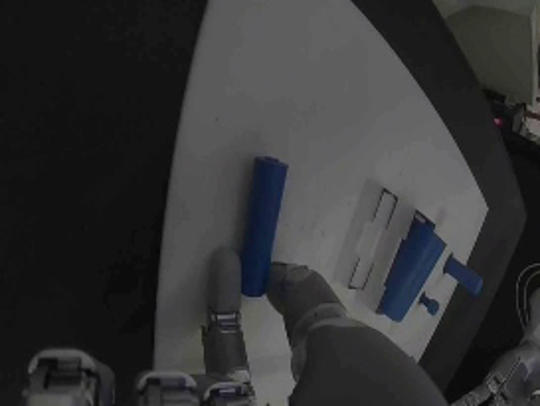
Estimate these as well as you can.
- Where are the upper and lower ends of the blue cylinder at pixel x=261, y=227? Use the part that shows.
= x=271, y=157 and x=251, y=297
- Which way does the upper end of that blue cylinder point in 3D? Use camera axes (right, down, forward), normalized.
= [0.19, -0.93, -0.30]
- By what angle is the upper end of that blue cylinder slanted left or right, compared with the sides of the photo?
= right by 9 degrees
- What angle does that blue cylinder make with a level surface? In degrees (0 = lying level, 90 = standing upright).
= 6 degrees
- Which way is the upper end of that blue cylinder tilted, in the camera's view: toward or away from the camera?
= toward the camera
